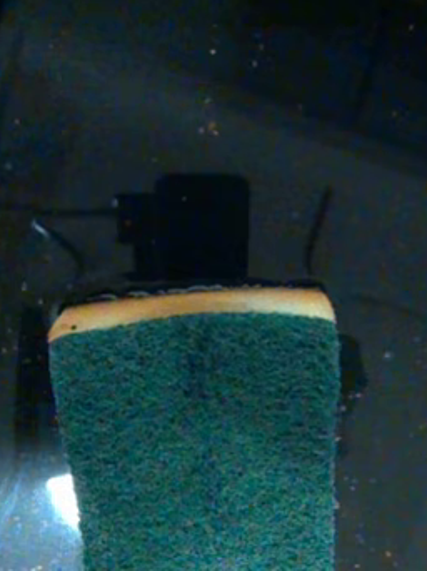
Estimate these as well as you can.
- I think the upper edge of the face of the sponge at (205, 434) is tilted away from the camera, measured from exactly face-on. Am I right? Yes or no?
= no
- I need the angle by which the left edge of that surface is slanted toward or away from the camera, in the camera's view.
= toward by 3 degrees
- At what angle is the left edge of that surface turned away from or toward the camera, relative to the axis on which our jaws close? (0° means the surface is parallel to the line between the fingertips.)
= toward by 5 degrees
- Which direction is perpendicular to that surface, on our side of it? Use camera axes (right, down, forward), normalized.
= x=0.06, y=0.14, z=-0.99
